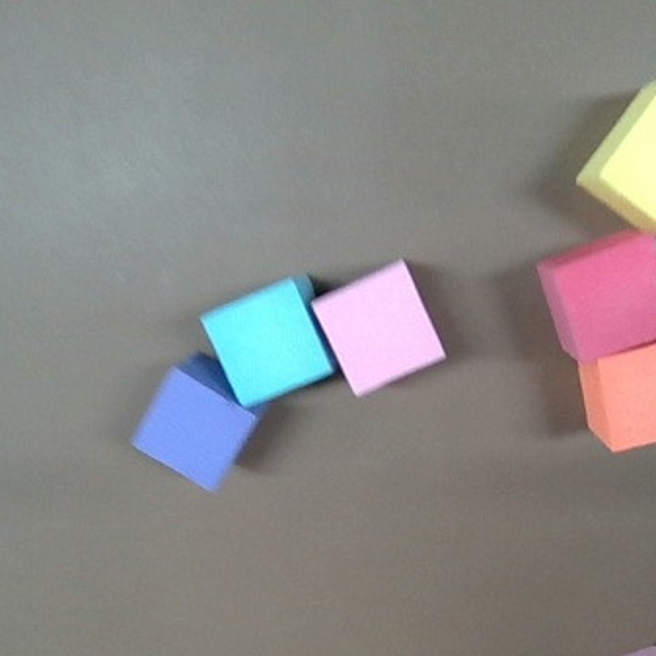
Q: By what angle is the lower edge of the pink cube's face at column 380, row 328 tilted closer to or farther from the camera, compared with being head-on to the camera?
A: Farther by 6 deg
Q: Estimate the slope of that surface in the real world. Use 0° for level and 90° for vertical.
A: 1 deg
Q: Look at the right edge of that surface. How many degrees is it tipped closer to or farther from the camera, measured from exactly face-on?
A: Closer by 1 deg
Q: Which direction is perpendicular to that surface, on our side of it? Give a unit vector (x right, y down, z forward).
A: x=-0.09, y=0.10, z=-0.99
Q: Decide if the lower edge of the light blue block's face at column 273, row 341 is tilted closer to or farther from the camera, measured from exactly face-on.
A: Farther
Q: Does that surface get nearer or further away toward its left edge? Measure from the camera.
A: Further away
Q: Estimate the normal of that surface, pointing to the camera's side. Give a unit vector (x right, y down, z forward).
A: x=-0.09, y=0.12, z=-0.99
